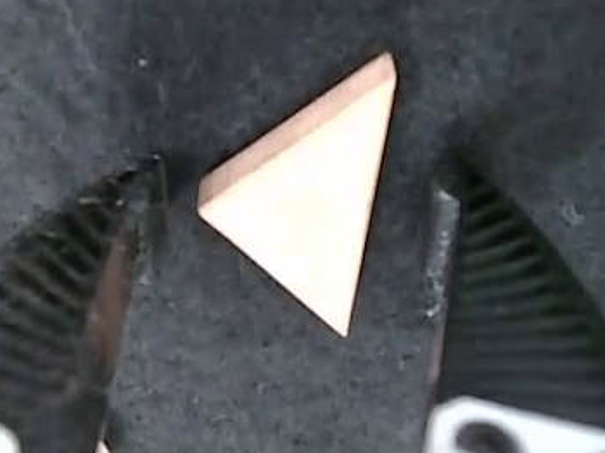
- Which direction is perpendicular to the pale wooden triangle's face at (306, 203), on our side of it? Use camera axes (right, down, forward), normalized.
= x=0.10, y=0.69, z=-0.71
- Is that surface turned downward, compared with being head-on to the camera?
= Yes.
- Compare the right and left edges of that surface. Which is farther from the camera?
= Right.
